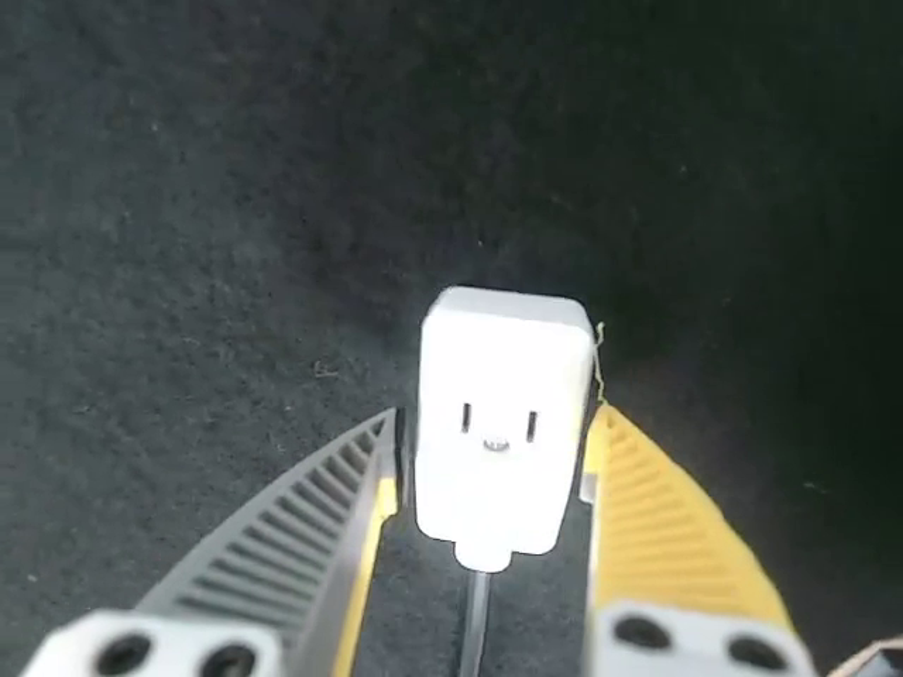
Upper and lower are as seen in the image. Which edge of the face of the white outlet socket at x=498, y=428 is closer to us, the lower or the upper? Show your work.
Normal (right, down, forward): [-0.10, 0.37, -0.93]
Result: The upper edge
